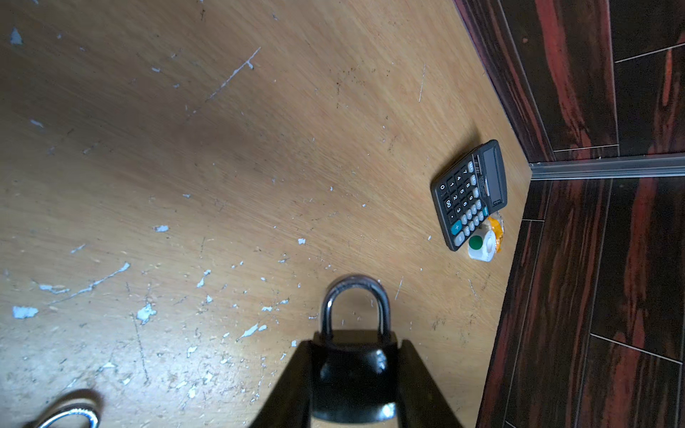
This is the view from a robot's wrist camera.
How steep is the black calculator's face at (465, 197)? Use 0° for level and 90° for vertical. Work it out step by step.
Normal (right, down, forward): x=0.47, y=0.15, z=-0.87
Up: x=0.59, y=0.06, z=-0.80
Result: 9°

